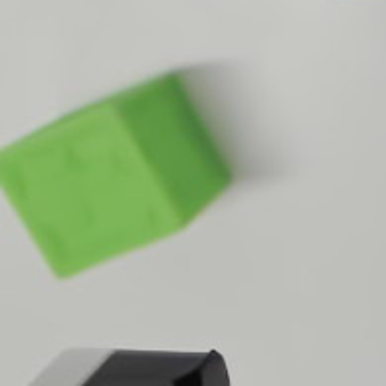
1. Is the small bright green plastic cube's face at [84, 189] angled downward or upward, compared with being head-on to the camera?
down
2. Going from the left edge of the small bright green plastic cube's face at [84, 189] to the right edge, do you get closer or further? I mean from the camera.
closer
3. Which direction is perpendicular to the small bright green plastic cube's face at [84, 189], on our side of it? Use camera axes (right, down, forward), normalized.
x=-0.40, y=0.32, z=-0.86
